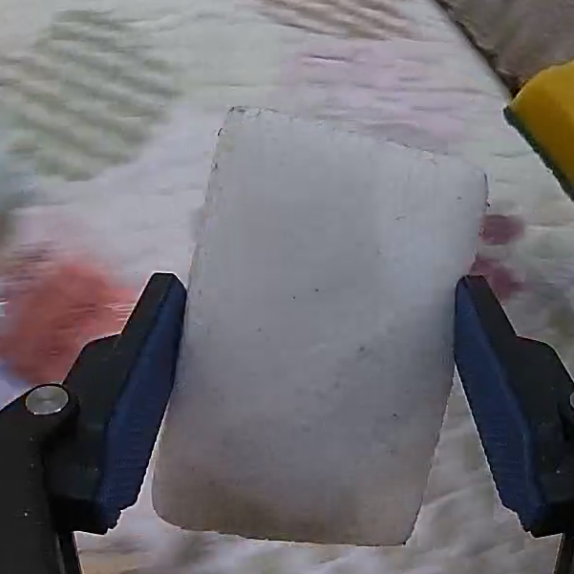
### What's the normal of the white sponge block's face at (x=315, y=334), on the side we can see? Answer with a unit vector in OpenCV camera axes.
(0.06, 0.12, -0.99)

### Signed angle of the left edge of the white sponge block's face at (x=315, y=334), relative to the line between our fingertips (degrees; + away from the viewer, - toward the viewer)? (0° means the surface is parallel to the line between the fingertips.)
-6

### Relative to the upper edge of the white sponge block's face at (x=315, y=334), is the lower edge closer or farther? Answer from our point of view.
Farther

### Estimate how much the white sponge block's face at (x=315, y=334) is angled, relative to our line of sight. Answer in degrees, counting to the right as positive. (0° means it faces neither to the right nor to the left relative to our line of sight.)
7

